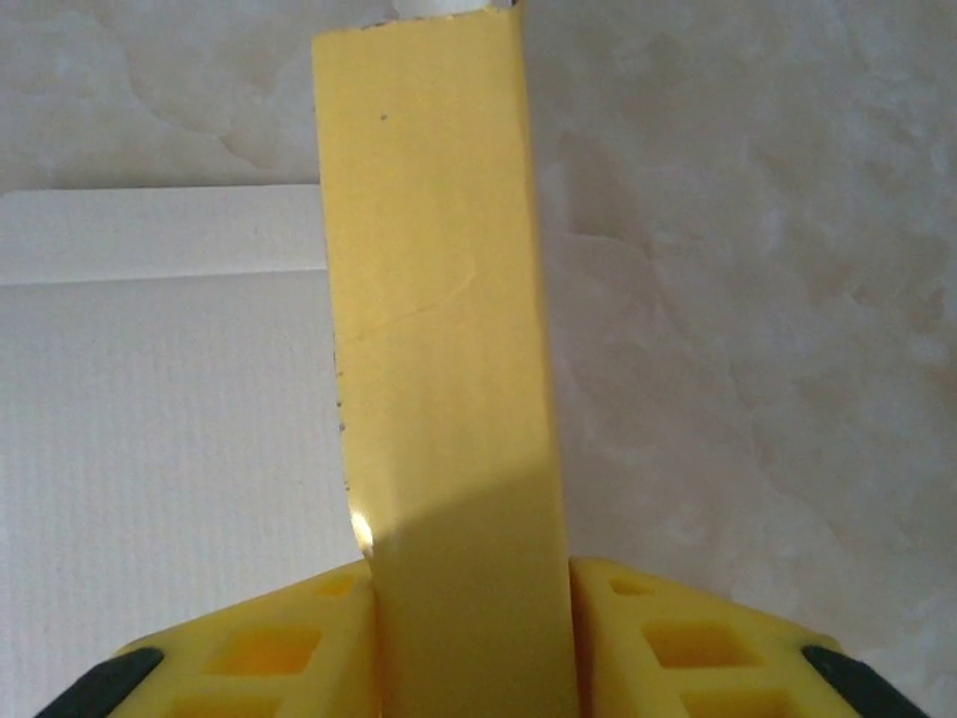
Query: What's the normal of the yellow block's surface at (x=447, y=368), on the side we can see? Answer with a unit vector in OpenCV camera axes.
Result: x=0.02, y=0.01, z=-1.00
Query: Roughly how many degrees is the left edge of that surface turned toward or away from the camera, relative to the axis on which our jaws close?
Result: 1° toward
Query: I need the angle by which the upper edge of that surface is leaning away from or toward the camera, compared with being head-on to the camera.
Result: 2° toward
